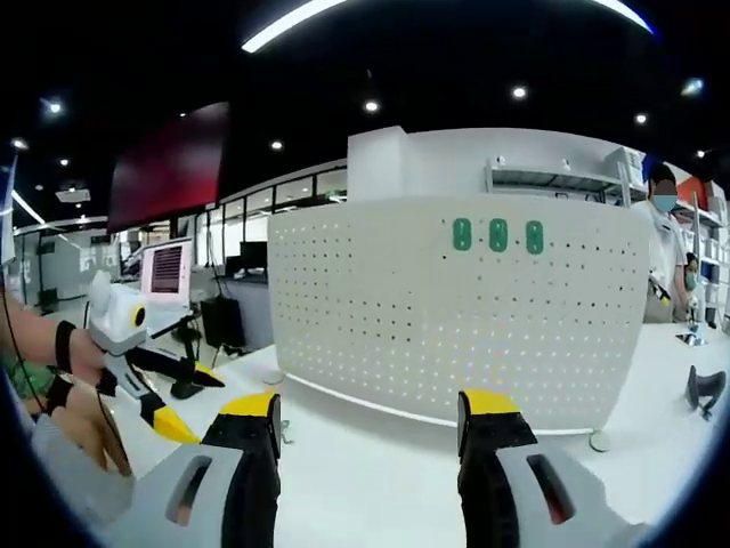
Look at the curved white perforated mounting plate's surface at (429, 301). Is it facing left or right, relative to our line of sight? left
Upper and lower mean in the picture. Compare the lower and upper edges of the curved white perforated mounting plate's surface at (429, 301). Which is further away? lower
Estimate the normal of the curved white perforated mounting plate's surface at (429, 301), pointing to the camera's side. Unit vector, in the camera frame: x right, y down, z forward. (-0.48, 0.10, -0.87)
